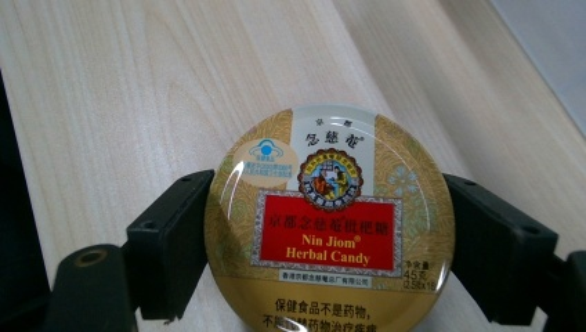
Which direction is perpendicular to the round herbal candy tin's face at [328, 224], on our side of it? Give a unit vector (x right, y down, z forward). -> (-0.06, -0.18, -0.98)
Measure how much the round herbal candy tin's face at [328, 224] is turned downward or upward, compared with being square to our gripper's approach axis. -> Up by 28°.
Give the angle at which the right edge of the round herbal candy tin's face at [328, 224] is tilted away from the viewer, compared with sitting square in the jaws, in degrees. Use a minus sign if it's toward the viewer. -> -4
